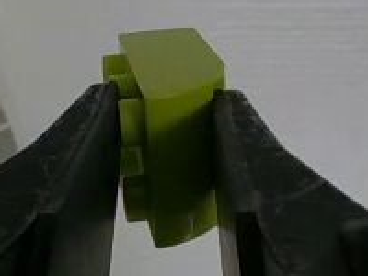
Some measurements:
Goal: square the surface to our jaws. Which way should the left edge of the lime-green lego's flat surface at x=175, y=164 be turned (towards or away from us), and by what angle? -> Turn it away from us by 26 degrees.
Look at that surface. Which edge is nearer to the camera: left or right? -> The left edge.
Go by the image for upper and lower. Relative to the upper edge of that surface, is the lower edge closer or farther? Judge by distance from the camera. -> Farther.
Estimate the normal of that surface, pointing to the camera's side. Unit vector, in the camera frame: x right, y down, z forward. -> [0.43, 0.37, -0.82]
